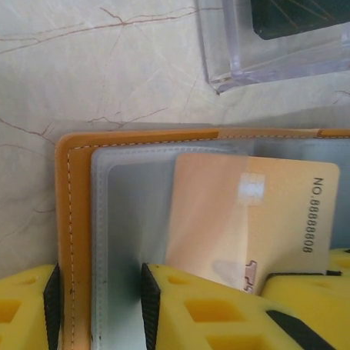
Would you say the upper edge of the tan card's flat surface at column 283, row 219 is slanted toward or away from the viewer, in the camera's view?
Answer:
Toward
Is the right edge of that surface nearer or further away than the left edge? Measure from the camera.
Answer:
Further away
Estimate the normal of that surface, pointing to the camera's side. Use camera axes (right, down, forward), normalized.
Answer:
[0.11, 0.15, -0.98]
